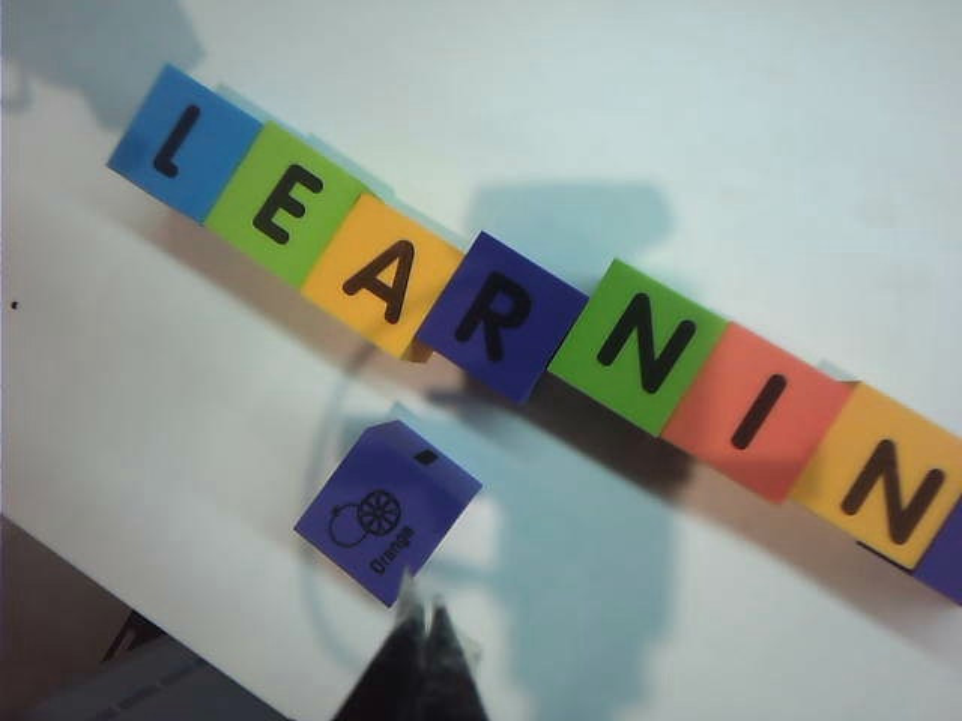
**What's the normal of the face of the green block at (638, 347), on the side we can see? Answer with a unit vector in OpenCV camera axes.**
[-0.14, -0.01, -0.99]

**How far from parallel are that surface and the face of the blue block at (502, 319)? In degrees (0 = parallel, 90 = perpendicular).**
2°

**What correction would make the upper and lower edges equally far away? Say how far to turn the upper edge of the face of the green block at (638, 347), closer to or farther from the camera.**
turn it closer to the camera by 2°

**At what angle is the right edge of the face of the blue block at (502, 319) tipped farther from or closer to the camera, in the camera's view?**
closer by 7°

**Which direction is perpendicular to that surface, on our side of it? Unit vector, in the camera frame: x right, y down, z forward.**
[-0.15, 0.02, -0.99]

